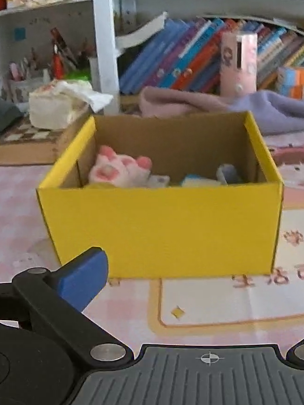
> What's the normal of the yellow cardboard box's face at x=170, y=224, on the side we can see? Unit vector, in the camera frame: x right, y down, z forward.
x=-0.09, y=0.56, z=-0.82
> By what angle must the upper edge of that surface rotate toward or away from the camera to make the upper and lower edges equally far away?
Turn it 38° away from the camera
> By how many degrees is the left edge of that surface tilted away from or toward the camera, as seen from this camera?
3° away from the camera
